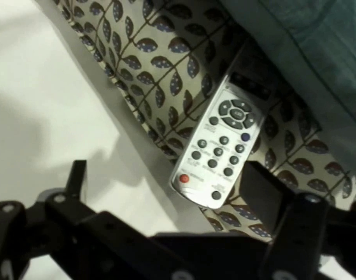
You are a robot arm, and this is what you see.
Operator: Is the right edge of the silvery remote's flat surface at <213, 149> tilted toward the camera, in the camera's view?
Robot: Nope
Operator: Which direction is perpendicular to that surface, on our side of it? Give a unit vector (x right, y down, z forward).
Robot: [0.19, -0.10, -0.98]
